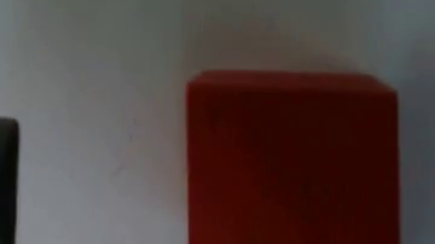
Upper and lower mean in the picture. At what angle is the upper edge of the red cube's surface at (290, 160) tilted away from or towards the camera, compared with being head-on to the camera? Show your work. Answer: Normal (right, down, forward): x=-0.06, y=0.09, z=-0.99
Result: towards the camera by 7 degrees
